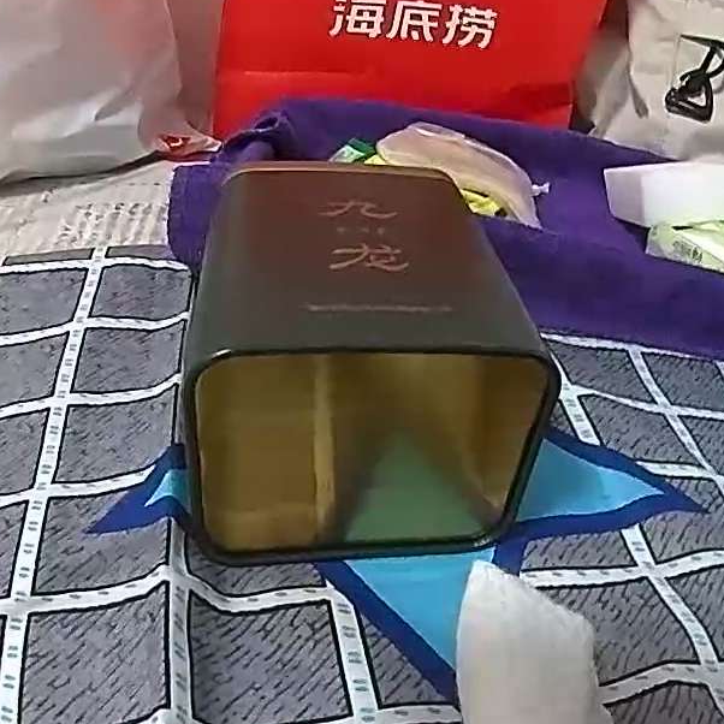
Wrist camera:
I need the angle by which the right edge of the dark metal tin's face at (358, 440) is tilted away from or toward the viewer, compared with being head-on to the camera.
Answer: away by 9 degrees
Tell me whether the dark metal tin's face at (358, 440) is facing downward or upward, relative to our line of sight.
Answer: down
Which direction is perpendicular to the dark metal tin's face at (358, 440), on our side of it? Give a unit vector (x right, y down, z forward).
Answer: x=0.11, y=0.57, z=-0.81
